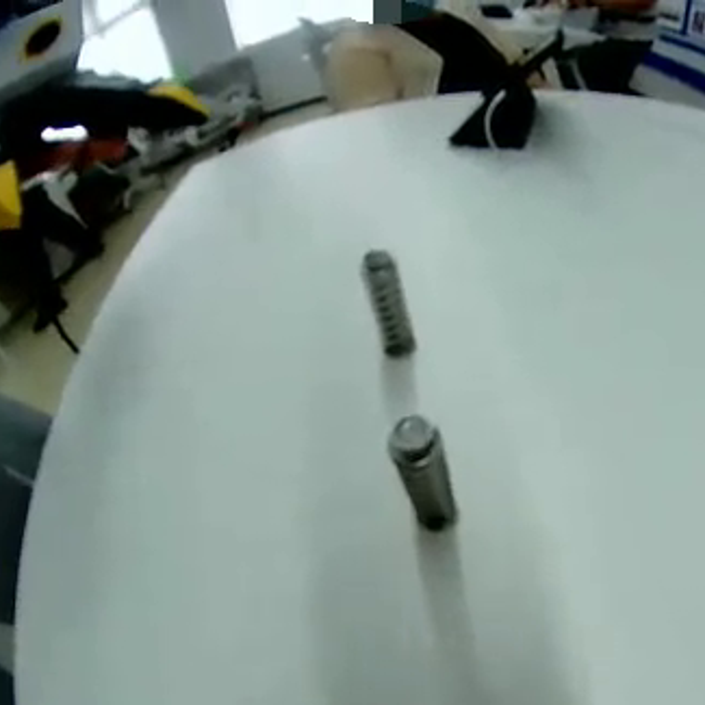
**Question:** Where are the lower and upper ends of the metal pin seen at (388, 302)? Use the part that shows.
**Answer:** (403, 355) and (373, 250)

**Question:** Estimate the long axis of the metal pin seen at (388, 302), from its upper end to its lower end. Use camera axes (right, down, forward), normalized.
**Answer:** (0.29, 0.67, 0.69)

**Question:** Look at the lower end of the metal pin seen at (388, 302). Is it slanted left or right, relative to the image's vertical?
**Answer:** Right.

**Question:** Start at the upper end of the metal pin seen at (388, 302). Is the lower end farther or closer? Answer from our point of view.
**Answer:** Farther.

